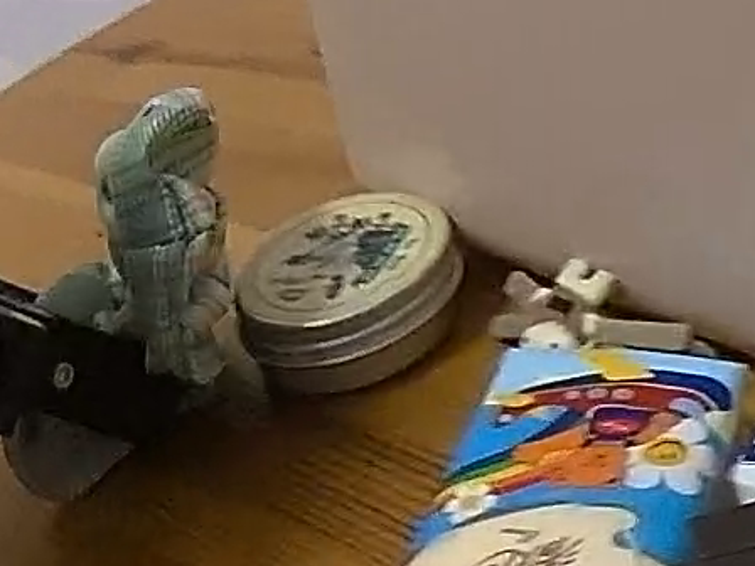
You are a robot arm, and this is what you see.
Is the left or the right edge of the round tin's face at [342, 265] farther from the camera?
The left edge
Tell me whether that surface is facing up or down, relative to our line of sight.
Up
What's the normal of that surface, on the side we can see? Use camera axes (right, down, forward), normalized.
(-0.23, -0.82, -0.53)
